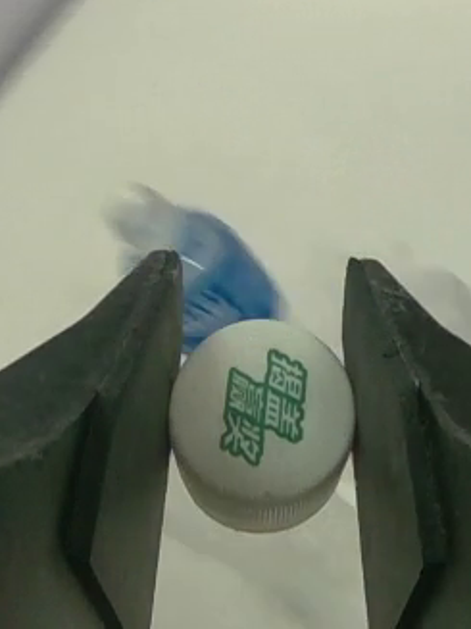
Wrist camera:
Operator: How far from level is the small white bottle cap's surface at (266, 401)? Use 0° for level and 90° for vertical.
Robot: 23 degrees
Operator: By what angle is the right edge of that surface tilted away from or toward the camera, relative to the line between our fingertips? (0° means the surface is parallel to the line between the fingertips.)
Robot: away by 2 degrees
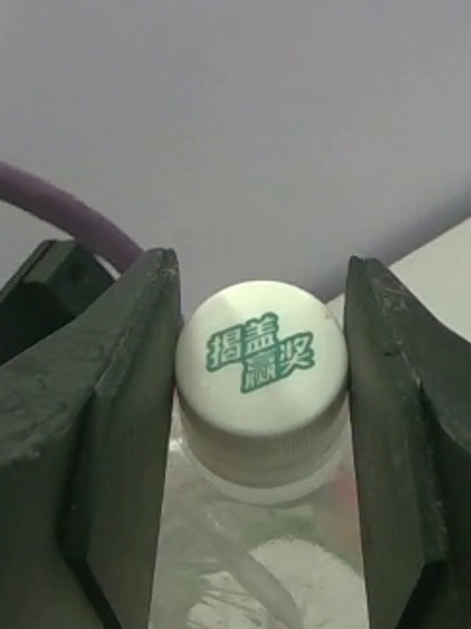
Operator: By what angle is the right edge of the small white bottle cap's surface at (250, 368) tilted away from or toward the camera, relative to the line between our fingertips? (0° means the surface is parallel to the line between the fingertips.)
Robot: toward by 7 degrees
